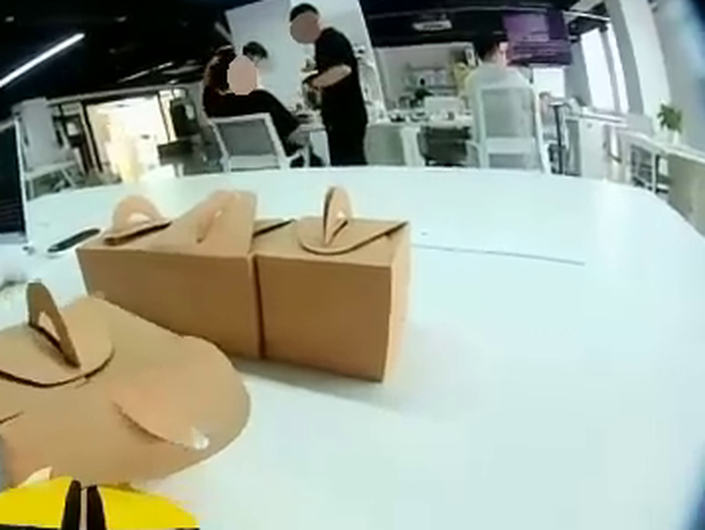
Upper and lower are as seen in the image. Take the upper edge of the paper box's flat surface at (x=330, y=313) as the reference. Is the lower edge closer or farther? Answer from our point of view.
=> Farther
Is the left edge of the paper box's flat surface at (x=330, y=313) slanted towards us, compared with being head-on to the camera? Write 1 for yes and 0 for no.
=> 0
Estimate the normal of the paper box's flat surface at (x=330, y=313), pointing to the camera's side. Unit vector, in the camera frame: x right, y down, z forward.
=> [-0.25, 0.36, -0.90]
